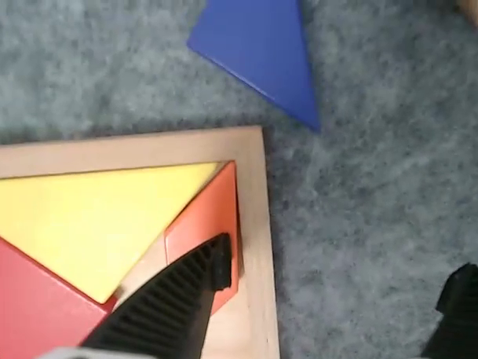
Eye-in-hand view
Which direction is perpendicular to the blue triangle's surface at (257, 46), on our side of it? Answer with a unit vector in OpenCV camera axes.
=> [-0.06, 0.30, -0.95]
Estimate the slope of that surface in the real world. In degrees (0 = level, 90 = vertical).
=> 1 degree.
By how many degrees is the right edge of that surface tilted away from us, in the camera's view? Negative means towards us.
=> -1
